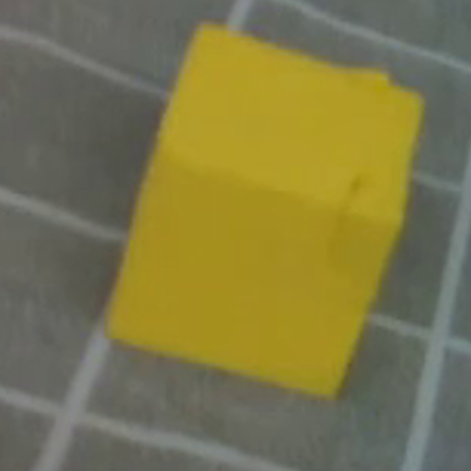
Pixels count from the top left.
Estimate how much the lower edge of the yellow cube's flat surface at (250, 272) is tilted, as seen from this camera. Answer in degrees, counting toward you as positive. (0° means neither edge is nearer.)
-37

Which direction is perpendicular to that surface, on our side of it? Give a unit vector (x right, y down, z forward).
x=-0.16, y=0.58, z=-0.79

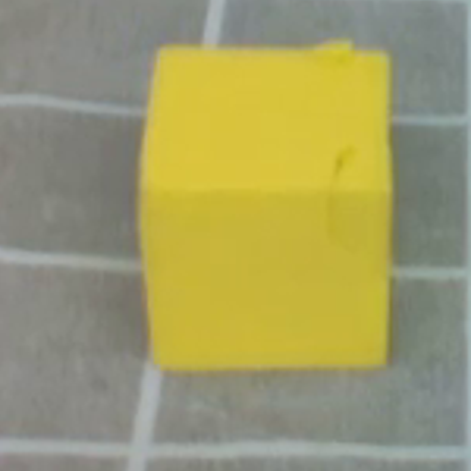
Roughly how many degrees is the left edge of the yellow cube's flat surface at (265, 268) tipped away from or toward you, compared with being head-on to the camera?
2° away.

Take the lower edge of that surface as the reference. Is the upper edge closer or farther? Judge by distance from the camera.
Closer.

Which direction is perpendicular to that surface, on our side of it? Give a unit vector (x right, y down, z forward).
x=-0.04, y=0.65, z=-0.76

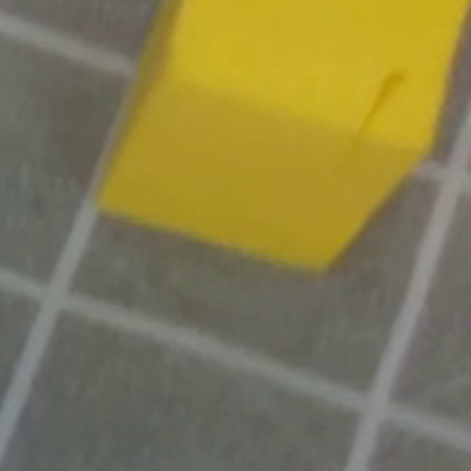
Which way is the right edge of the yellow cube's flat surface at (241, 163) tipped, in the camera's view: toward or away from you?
Toward.

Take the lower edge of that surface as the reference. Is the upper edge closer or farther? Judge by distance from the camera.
Closer.

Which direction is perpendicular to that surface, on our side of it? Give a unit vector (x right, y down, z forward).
x=-0.22, y=0.83, z=-0.52

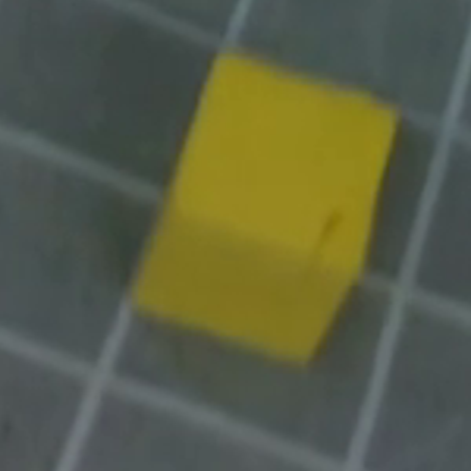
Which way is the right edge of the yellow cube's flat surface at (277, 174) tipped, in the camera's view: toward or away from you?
Away.

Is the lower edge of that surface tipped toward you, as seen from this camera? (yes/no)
Yes.

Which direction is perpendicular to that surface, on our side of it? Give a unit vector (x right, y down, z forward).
x=0.23, y=-0.45, z=-0.86

